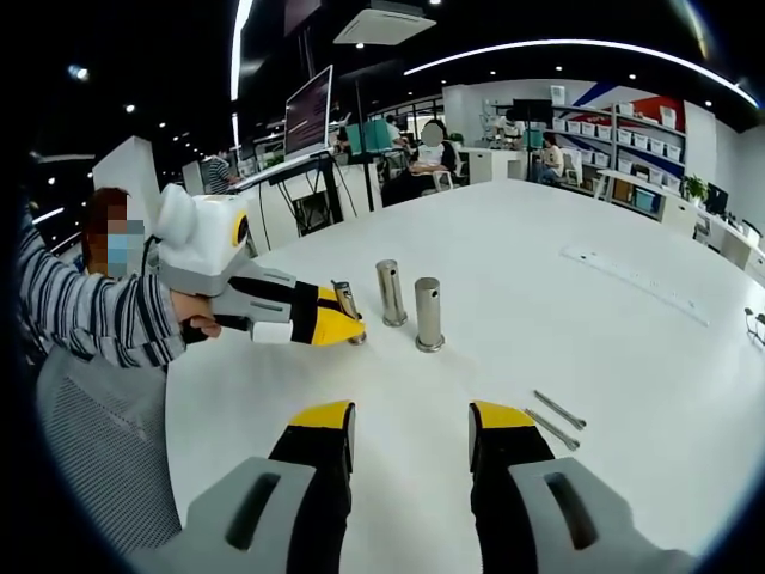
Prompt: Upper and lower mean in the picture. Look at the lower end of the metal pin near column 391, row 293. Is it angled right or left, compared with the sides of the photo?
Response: right

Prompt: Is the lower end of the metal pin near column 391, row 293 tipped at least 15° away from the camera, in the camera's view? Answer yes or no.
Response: yes

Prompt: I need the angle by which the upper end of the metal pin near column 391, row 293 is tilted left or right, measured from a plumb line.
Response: 0°

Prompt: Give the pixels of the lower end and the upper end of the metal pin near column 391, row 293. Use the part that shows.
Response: column 396, row 327 and column 386, row 259

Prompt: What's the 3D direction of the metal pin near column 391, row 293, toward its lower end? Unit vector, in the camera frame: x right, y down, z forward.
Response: x=0.14, y=0.85, z=0.51

